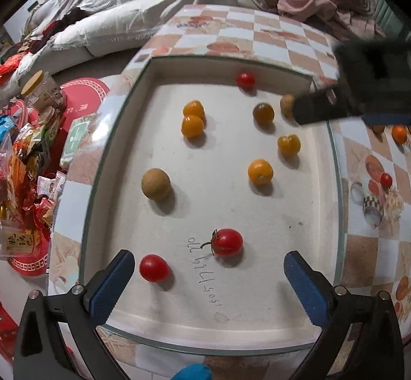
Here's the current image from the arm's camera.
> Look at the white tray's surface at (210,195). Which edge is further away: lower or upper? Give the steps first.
Normal (right, down, forward): (-0.01, -0.29, -0.96)
Result: the upper edge
